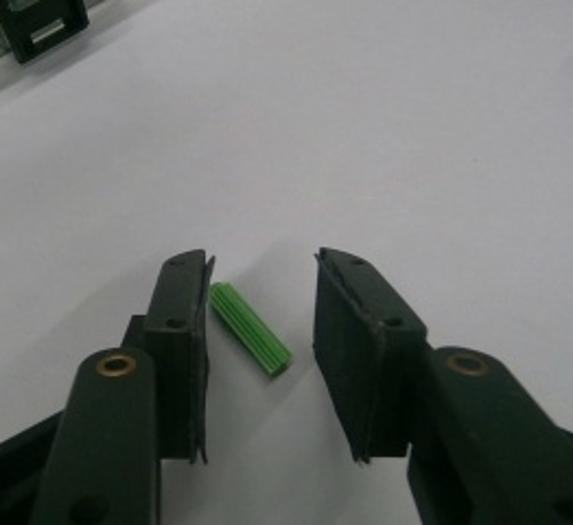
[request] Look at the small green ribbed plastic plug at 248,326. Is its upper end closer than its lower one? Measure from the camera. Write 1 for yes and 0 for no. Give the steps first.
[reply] Ends: upper 212,285; lower 284,369
Axis, lower to upper (right, down, forward): (-0.66, -0.71, 0.23)
Result: 0
